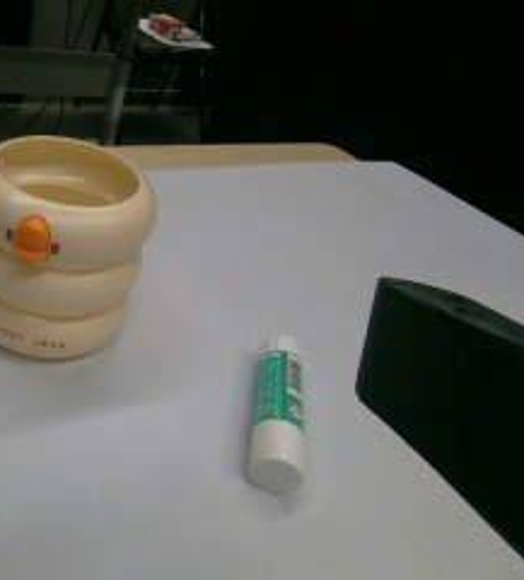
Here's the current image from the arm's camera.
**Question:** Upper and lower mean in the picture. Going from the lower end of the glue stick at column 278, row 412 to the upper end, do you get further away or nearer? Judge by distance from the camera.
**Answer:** Further away.

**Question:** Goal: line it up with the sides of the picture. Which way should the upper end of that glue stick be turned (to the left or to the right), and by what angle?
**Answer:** Turn it left by 1 degree.

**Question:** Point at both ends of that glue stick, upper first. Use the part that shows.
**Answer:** column 279, row 337 and column 277, row 492

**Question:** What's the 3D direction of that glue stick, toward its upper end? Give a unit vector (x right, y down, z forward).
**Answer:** [0.03, -0.61, 0.80]

